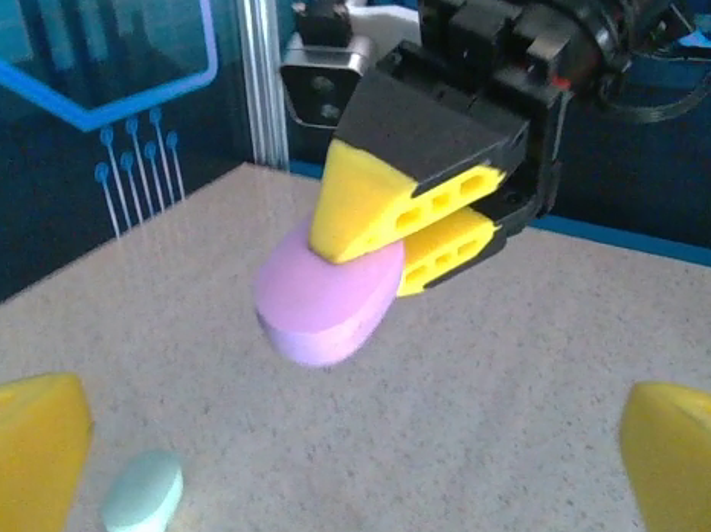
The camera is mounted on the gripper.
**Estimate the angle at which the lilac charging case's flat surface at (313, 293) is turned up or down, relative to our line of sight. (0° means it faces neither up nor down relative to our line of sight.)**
45° up

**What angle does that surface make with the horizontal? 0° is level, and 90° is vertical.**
10°

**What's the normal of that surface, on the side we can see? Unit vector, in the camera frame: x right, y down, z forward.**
[-0.06, -0.73, -0.68]

